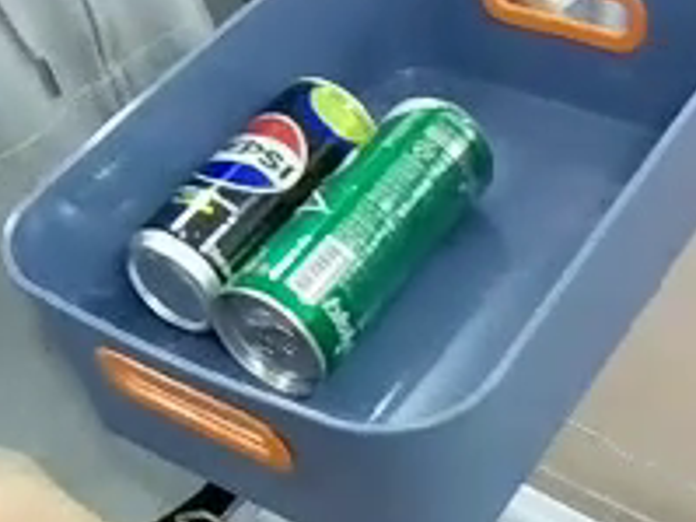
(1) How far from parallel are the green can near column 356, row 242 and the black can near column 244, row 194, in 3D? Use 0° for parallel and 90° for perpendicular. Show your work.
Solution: Ends: lower column 247, row 371; upper column 466, row 114
Axis, upper to lower (right, down, forward): [-0.53, 0.64, -0.56]
Other ends: upper column 347, row 89; lower column 142, row 300
Other axis, lower to upper: [0.53, -0.62, 0.58]
Result: 2°
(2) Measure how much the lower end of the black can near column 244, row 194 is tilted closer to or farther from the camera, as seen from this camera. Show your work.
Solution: Ends: lower column 142, row 300; upper column 347, row 89
Axis, upper to lower (right, down, forward): [-0.53, 0.62, -0.58]
Result: Closer by 35°
